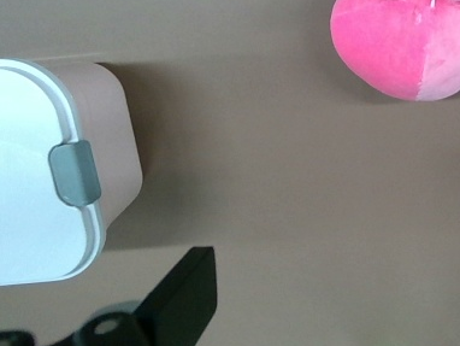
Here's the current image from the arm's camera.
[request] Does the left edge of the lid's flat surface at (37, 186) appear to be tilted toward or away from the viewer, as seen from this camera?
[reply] away from the viewer
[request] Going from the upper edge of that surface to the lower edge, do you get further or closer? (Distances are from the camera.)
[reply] further
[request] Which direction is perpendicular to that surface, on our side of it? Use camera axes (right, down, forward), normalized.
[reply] x=-0.29, y=0.39, z=-0.87
